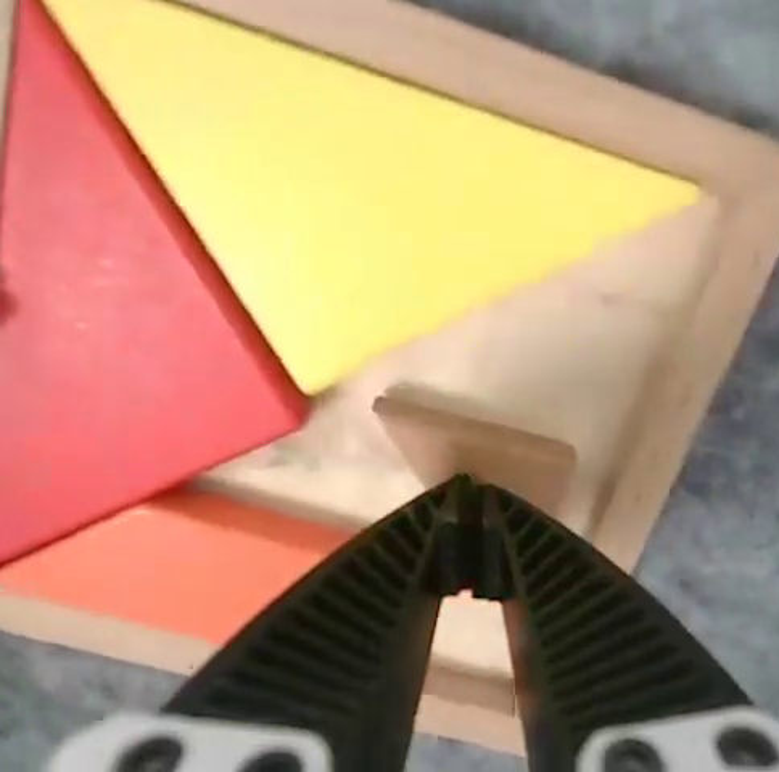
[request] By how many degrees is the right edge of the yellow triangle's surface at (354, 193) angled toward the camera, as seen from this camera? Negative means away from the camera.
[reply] 12
